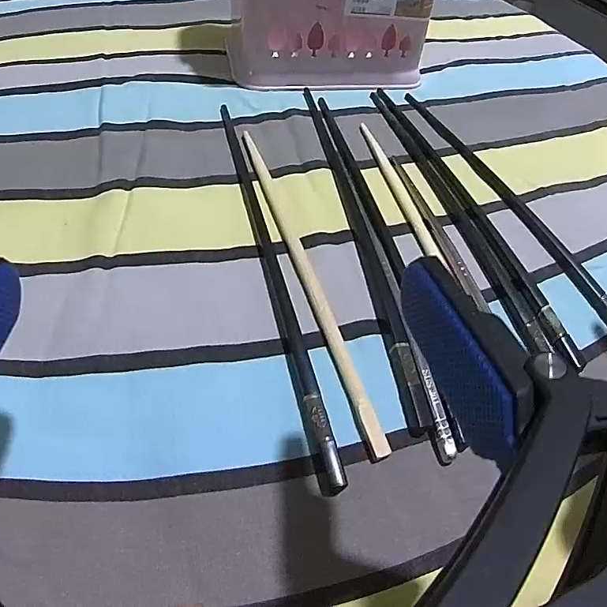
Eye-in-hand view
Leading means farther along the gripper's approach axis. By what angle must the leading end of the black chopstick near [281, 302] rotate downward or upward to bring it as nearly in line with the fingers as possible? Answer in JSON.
{"turn": "down", "degrees": 19}
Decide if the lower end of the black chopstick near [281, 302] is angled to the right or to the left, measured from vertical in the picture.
Right.
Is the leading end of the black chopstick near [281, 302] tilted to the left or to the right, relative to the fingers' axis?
Left.
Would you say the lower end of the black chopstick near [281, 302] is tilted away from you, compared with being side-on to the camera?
No.
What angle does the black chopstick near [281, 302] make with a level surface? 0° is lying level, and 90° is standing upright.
0 degrees.
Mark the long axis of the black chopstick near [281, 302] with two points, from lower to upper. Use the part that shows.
[337, 494] and [222, 106]
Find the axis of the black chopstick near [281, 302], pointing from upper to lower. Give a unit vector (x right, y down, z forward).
[0.27, 0.81, -0.51]
